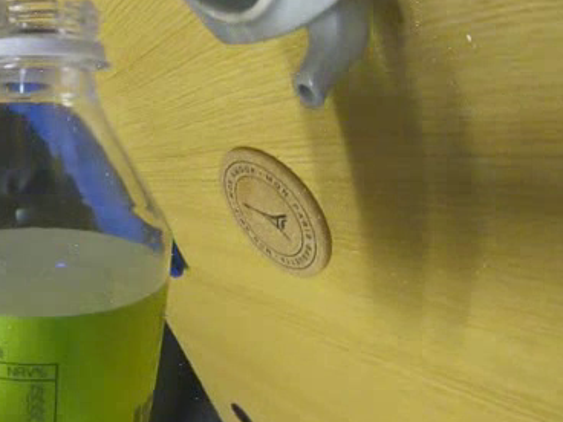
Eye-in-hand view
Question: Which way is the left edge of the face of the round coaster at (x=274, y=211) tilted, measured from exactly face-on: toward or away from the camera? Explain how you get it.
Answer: Normal (right, down, forward): [-0.69, 0.52, -0.50]
Result: away

